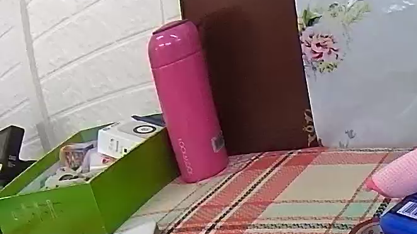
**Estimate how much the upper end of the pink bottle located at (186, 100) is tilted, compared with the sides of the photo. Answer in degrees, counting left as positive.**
13

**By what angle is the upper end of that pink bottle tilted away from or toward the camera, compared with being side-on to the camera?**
12° toward the camera

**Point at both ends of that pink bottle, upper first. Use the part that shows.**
(172, 22) and (206, 178)

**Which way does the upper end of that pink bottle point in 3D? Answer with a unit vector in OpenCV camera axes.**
x=-0.28, y=-0.93, z=-0.24

